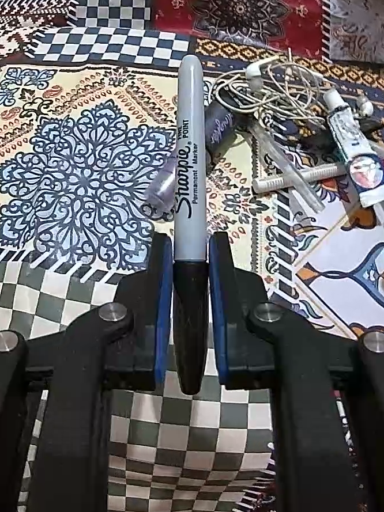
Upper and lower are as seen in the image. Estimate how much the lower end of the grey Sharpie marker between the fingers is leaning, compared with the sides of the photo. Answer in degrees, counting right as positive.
0
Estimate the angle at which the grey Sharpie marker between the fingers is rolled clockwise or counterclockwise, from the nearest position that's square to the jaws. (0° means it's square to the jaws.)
0°.
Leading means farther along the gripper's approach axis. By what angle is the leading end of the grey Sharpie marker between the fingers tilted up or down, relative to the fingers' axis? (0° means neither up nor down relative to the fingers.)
Up by 48°.
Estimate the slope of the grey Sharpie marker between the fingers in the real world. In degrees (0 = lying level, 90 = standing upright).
10°.
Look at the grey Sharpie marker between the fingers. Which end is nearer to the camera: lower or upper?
Lower.
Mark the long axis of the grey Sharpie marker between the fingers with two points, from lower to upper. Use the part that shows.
<190, 394> and <190, 55>
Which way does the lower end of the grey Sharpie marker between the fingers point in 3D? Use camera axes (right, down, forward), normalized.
x=0.00, y=0.98, z=-0.19
